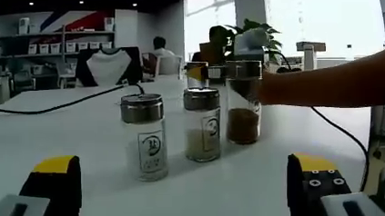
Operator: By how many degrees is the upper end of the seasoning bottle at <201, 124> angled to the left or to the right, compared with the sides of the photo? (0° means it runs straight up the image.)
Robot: left by 3°
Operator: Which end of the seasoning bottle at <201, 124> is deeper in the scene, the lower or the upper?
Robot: lower
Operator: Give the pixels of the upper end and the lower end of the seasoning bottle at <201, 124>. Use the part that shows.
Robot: <199, 87> and <203, 161>
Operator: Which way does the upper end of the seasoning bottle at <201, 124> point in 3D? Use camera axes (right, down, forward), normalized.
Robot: [-0.06, -0.98, -0.20]
